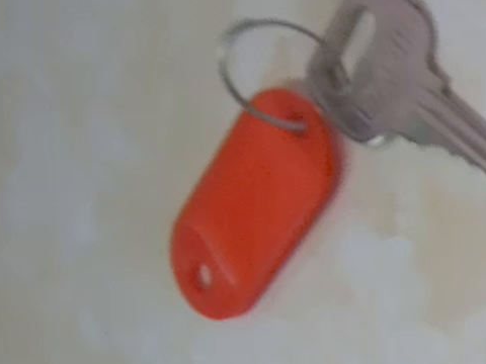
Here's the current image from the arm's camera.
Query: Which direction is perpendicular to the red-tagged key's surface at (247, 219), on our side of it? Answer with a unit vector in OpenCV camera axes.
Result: [-0.80, -0.04, -0.59]
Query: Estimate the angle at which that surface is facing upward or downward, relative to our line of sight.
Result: 0°
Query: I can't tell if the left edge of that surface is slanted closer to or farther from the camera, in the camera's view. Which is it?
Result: farther
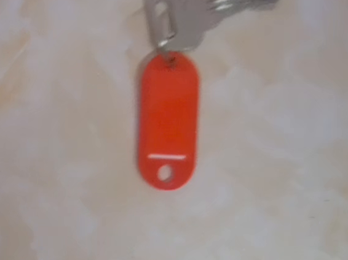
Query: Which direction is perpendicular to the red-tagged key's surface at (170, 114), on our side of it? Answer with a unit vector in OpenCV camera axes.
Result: [0.27, -0.18, -0.95]
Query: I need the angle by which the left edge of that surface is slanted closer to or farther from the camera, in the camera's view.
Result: closer by 15°
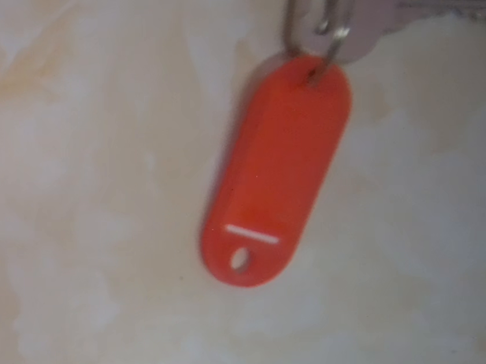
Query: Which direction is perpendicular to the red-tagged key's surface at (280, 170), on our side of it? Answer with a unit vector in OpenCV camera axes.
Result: [0.62, -0.11, -0.78]
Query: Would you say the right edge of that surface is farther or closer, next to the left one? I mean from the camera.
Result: farther
